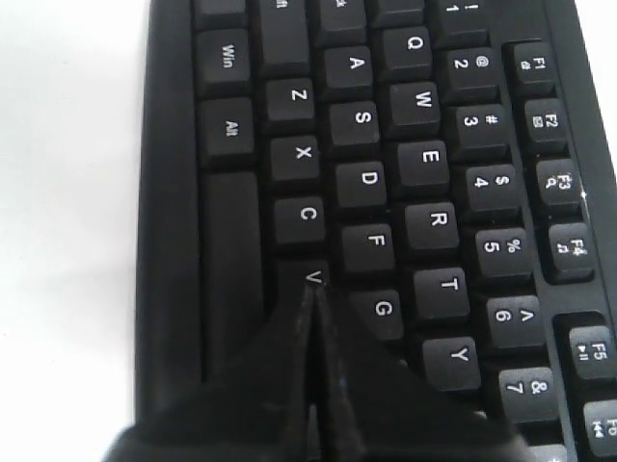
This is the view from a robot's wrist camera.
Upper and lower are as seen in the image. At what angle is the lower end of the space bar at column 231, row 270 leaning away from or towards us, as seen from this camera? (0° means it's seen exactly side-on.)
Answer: 6° towards
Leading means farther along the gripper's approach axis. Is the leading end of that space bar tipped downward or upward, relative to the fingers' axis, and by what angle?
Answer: 57° up
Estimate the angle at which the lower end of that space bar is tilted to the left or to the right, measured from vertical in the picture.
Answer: 2° right
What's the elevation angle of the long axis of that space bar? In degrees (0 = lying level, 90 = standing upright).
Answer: 0°
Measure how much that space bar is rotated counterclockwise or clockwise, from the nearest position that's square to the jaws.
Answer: 6° CCW
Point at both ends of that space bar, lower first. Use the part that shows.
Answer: column 233, row 374 and column 228, row 172
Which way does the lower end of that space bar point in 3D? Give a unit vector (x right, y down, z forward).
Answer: x=0.07, y=0.98, z=-0.17
